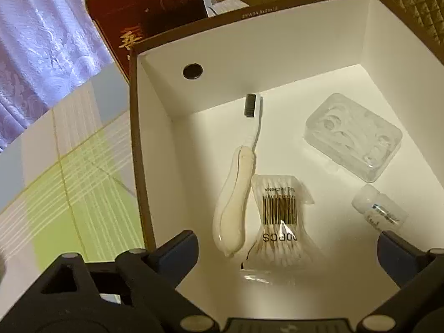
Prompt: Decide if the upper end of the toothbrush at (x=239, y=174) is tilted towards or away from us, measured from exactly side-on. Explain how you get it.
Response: Ends: upper (x=261, y=94); lower (x=220, y=255)
Axis, lower to upper (right, down, forward): x=0.25, y=-0.83, z=0.50
Result: Away

